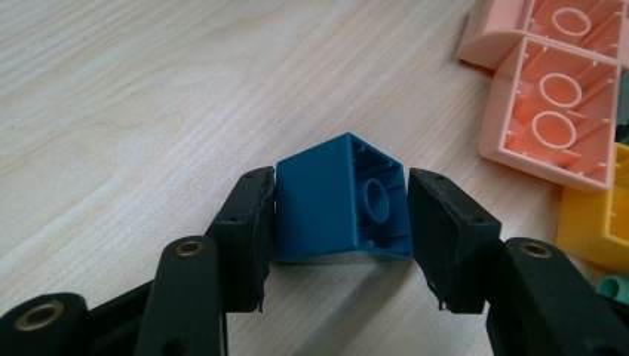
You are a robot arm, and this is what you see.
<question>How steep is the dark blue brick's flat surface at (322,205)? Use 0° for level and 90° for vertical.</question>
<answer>41°</answer>
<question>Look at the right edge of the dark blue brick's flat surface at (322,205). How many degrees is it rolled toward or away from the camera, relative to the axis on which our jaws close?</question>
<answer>toward by 40°</answer>
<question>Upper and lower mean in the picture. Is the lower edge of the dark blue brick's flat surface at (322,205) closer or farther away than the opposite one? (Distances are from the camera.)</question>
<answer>closer</answer>
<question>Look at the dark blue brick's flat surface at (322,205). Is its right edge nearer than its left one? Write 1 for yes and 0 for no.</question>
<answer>1</answer>
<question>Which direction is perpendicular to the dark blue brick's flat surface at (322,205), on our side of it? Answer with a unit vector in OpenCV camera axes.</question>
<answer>(-0.65, -0.27, -0.71)</answer>
